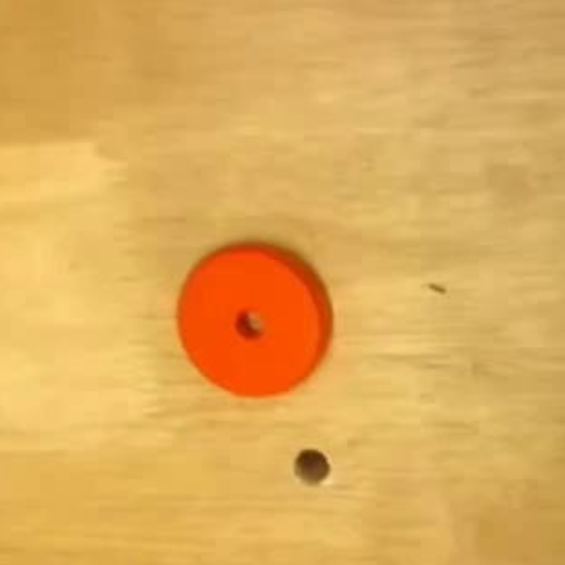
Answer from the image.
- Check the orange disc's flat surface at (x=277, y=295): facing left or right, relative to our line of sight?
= Left
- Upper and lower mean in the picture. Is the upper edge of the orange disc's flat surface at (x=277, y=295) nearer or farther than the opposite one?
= Nearer
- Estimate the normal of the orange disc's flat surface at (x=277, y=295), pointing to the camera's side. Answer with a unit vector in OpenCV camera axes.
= x=-0.24, y=0.16, z=-0.96
